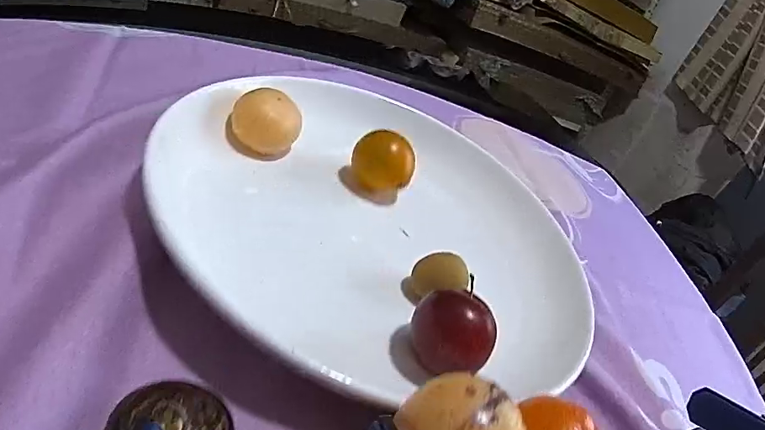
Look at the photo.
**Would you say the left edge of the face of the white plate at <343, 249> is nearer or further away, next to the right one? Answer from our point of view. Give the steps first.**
Normal (right, down, forward): (0.38, -0.76, -0.53)
Result: Nearer

